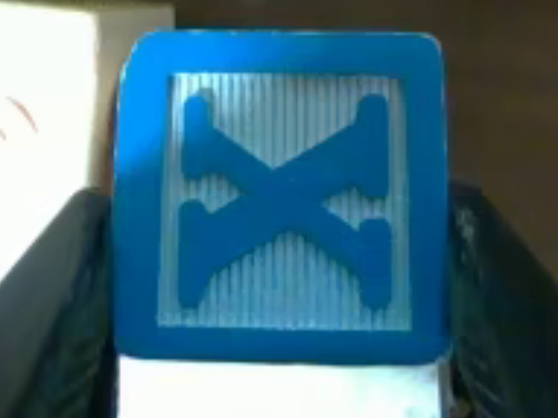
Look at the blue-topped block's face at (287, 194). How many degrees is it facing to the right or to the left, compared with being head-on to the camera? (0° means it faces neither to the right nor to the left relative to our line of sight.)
To the right by 1 deg
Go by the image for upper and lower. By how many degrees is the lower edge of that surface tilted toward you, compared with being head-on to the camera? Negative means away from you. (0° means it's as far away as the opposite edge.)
3
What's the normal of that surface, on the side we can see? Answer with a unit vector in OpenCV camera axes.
[0.01, -0.04, -1.00]
